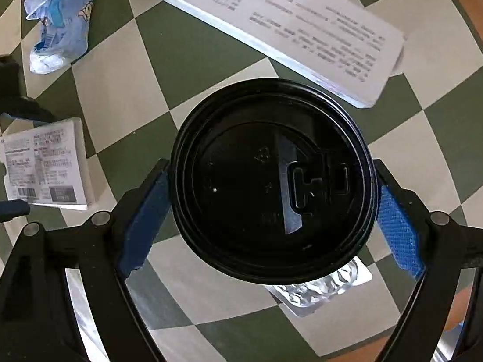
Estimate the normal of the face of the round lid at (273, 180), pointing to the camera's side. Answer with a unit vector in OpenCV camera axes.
(-0.15, 0.06, -0.99)
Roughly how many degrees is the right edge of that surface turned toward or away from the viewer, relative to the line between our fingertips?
3 degrees toward
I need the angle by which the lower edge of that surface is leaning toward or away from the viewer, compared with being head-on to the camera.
3 degrees away
